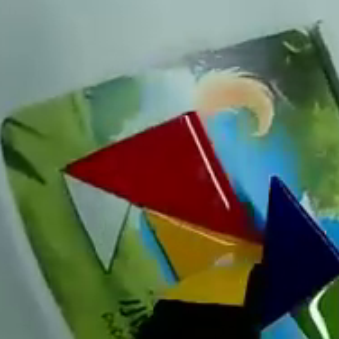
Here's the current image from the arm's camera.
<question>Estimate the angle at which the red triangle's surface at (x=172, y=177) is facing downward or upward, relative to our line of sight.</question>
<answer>1 degree up.</answer>
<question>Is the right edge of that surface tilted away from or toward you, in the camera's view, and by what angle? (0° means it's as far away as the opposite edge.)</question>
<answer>2 degrees away.</answer>
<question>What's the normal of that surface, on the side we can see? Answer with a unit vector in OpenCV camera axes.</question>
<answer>[0.03, -0.05, -1.00]</answer>
